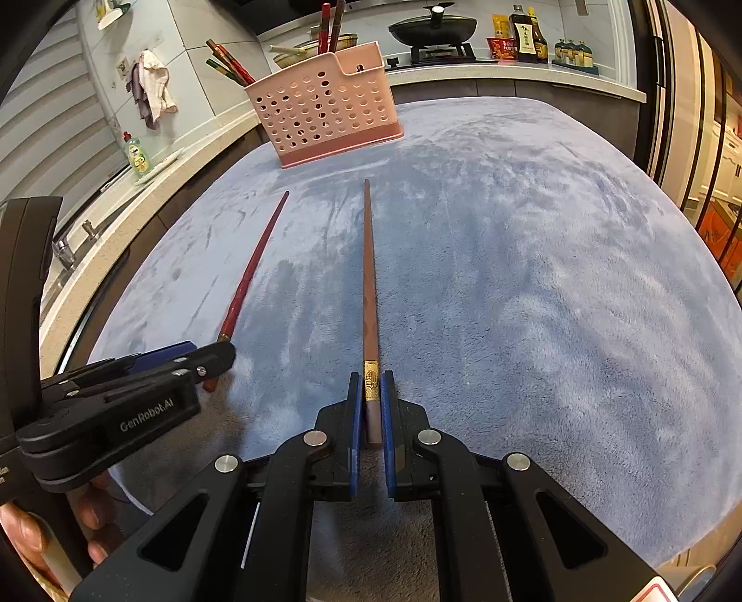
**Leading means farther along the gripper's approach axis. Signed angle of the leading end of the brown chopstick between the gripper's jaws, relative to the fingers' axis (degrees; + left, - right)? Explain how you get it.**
Ends: upper (367, 179); lower (373, 445)
Axis, lower to upper (right, down, forward): (-0.02, -0.73, 0.68)
Fingers: (0.00, -0.22, 0.98)
Result: 2

